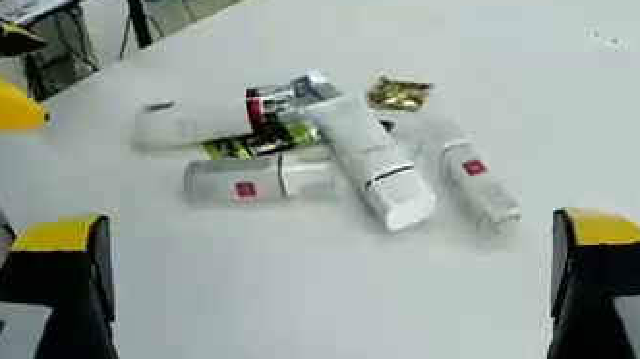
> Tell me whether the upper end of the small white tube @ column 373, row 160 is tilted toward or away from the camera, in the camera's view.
away
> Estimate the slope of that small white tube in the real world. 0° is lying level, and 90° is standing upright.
4°
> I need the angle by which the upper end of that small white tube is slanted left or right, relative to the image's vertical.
left by 37°
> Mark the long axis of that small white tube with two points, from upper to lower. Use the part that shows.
column 326, row 96 and column 420, row 223
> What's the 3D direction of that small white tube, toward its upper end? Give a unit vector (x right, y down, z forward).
[-0.26, -0.56, 0.79]
